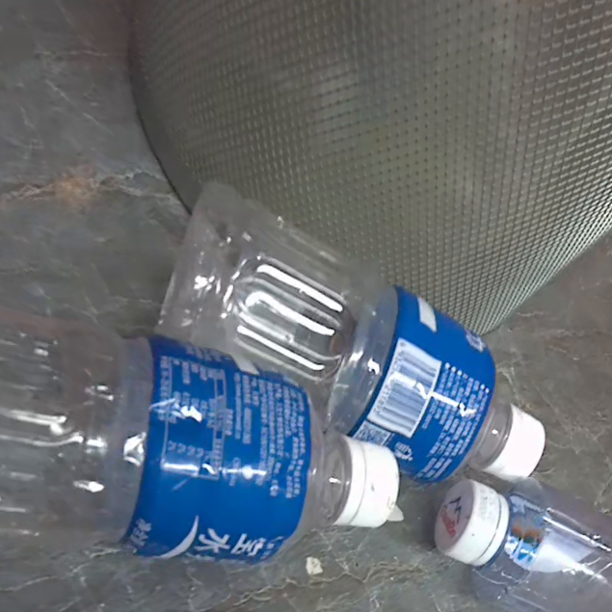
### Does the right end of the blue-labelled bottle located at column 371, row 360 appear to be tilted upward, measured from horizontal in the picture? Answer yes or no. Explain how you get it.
Ends: right column 533, row 469; left column 182, row 232
Result: No

